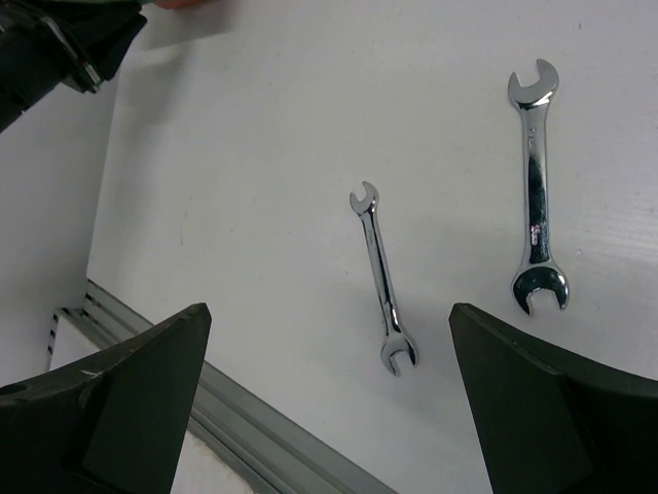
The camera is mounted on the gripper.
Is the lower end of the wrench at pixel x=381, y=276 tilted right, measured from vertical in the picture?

yes

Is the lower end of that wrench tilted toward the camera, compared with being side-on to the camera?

yes

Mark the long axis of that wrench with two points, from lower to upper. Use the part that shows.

x=404, y=374 and x=360, y=182

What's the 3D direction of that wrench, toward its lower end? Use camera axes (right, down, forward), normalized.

(0.19, 0.95, -0.26)

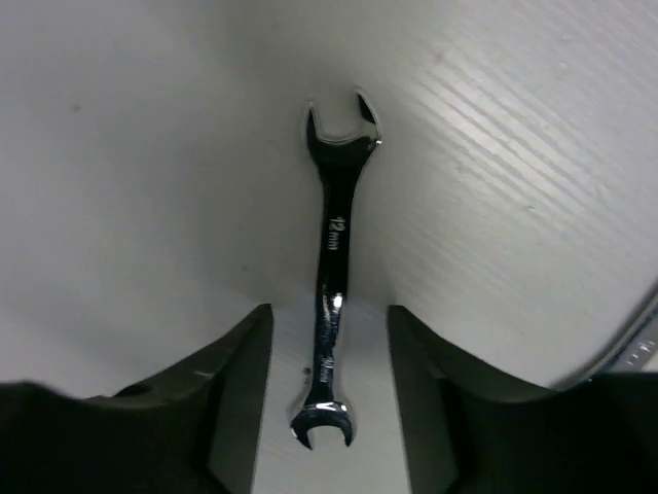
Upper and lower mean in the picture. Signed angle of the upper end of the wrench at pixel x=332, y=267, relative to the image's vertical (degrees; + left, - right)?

-5

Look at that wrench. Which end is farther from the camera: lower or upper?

lower

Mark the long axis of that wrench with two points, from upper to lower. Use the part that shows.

x=346, y=91 and x=316, y=449

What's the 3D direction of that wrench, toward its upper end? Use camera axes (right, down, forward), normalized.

(0.07, -0.91, -0.42)

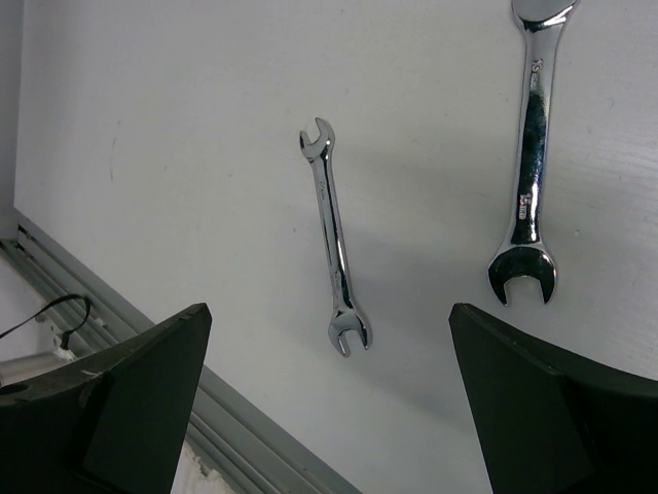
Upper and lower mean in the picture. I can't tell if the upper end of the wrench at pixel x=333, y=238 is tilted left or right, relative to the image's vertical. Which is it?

left

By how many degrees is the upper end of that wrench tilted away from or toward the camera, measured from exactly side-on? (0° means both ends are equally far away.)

away by 5 degrees

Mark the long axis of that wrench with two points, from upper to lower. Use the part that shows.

x=314, y=118 and x=351, y=356

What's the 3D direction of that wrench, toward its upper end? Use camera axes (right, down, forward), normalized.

(-0.15, -0.99, 0.05)

